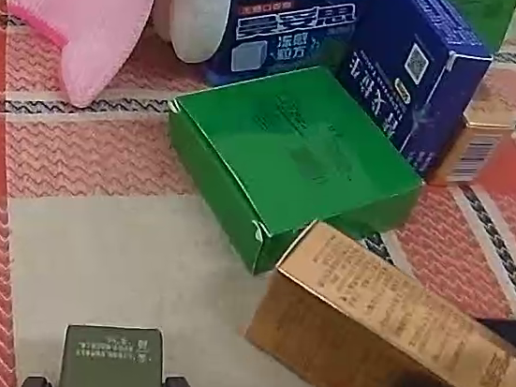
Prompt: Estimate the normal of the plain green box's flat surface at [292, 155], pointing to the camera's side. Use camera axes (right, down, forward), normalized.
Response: (0.22, -0.65, -0.73)

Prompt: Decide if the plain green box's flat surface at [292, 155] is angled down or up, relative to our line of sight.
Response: up

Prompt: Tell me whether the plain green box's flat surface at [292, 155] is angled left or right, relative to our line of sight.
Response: right

